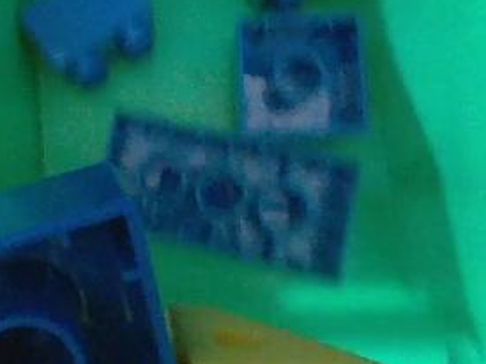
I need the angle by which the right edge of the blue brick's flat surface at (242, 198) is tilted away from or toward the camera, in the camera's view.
away by 4 deg
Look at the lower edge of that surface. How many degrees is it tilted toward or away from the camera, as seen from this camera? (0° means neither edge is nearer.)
toward by 3 deg
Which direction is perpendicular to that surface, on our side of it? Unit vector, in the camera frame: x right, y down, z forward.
x=0.07, y=-0.07, z=-1.00
